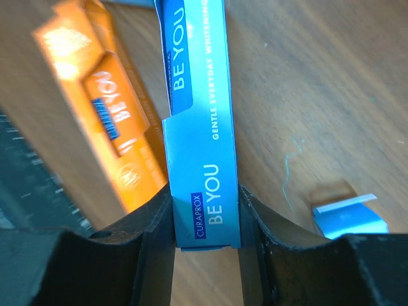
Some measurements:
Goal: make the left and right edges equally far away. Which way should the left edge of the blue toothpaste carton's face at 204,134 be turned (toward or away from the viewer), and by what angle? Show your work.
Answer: Normal (right, down, forward): [-0.09, 0.03, -1.00]
Result: Turn it toward the viewer by 5 degrees.
